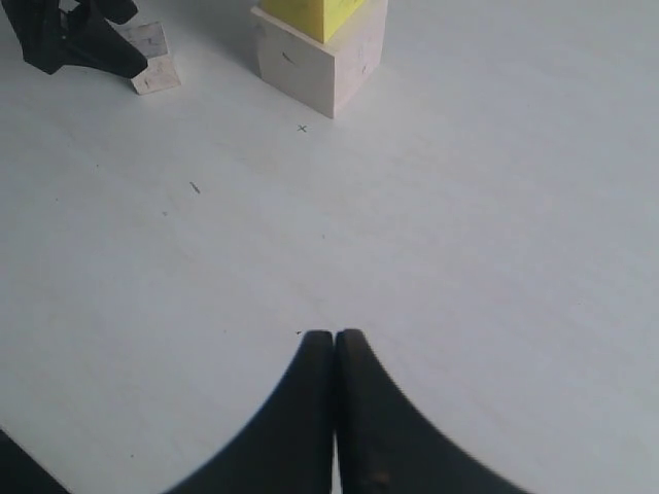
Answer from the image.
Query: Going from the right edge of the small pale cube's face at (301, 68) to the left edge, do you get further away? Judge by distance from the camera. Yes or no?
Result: yes
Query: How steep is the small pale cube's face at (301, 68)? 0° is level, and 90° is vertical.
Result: 89 degrees
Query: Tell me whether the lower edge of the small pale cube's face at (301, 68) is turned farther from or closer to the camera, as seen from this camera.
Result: farther from the camera
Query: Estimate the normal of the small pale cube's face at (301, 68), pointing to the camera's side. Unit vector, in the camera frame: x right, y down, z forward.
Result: (-0.56, 0.77, -0.32)
